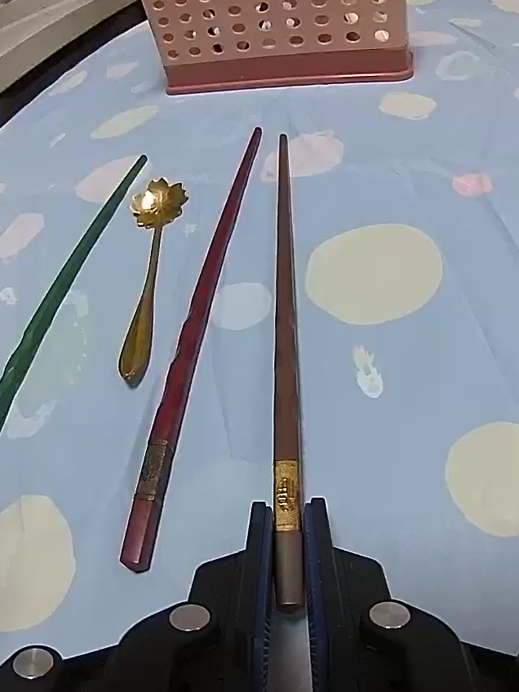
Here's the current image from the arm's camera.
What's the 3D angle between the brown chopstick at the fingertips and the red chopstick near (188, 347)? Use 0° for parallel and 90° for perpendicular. 8 degrees
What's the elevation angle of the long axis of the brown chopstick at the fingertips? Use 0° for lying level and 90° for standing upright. 3 degrees
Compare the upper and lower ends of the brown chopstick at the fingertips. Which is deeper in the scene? Upper
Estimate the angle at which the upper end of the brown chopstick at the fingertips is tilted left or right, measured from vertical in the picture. Left by 1 degree
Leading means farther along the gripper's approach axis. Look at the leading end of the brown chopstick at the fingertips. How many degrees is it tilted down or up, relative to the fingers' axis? Up by 38 degrees
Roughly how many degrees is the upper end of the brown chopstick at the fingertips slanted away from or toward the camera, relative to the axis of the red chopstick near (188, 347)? Away by 4 degrees
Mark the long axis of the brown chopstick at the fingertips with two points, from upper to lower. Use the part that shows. (283, 135) and (289, 611)
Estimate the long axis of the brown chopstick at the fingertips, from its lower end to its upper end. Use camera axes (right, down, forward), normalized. x=0.02, y=-0.74, z=0.67
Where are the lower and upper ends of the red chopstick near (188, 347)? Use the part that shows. (133, 571) and (259, 128)
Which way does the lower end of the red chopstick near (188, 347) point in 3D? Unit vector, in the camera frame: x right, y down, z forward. x=-0.14, y=0.77, z=-0.62
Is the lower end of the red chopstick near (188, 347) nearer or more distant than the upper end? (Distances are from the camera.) Nearer
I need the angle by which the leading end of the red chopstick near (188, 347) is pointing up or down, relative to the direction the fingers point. Up by 42 degrees
